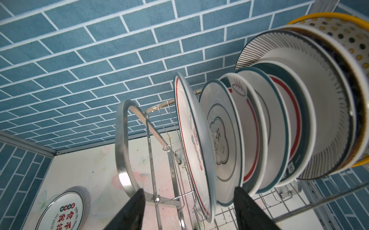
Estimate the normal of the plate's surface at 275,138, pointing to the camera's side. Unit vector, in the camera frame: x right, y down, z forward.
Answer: [-0.93, 0.01, -0.36]
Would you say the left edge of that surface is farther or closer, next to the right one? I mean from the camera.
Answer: farther
